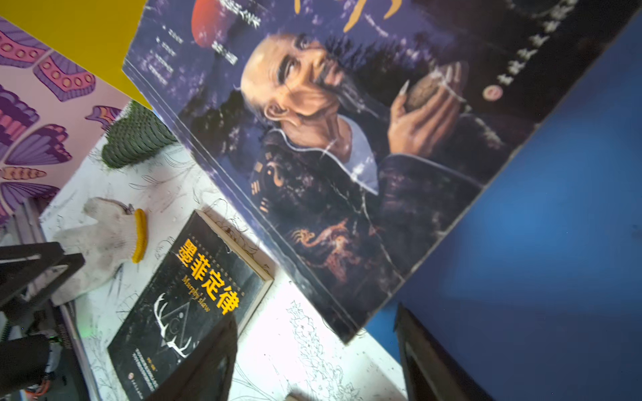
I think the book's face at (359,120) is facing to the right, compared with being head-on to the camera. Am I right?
no

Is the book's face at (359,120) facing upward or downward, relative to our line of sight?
upward

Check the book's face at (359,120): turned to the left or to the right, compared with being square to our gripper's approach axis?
to the left

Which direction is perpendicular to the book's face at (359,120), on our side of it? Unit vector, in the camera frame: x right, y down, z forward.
(-0.33, -0.09, -0.94)

